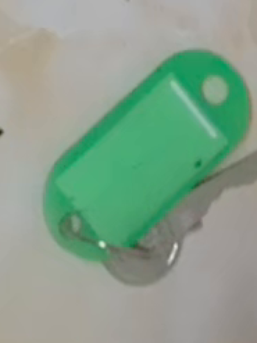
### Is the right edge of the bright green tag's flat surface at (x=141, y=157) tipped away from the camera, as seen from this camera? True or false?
True

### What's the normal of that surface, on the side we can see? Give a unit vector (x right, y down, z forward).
x=0.18, y=-0.04, z=-0.98

